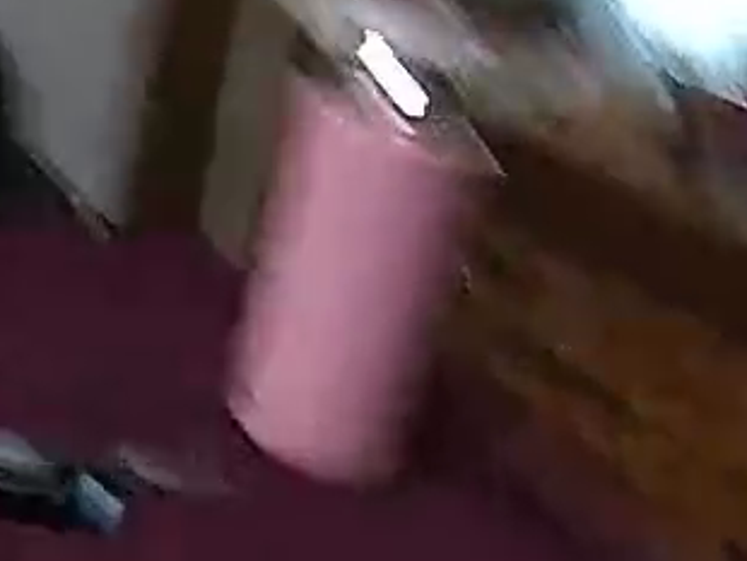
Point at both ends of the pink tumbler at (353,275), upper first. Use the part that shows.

(395,76) and (307,474)

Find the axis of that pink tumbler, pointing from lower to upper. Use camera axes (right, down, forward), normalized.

(0.24, -0.94, -0.24)

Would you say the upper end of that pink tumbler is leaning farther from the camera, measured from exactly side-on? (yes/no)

no

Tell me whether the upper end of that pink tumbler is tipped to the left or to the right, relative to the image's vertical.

right

